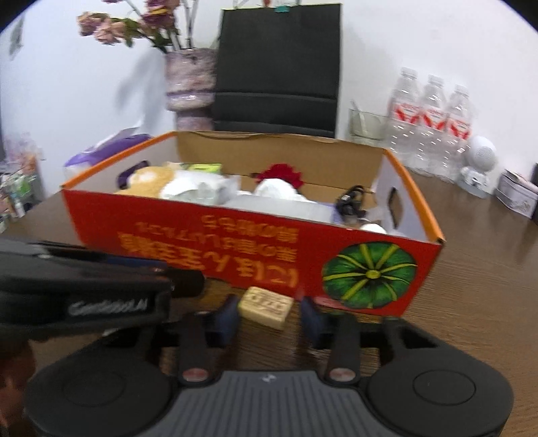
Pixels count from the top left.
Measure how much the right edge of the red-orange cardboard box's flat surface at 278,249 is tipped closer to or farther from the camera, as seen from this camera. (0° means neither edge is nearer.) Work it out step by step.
Normal (right, down, forward): [-0.26, 0.52, -0.81]
Result: closer to the camera by 17 deg
